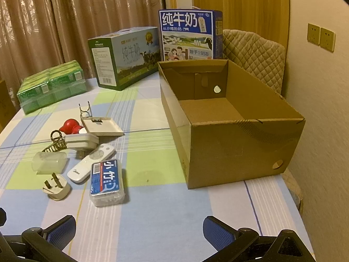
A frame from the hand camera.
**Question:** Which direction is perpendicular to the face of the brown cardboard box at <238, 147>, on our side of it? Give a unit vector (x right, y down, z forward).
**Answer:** (0.18, 0.54, -0.82)

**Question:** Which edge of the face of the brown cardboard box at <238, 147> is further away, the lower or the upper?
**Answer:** the lower edge

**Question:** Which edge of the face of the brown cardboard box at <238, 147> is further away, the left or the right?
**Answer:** the right edge

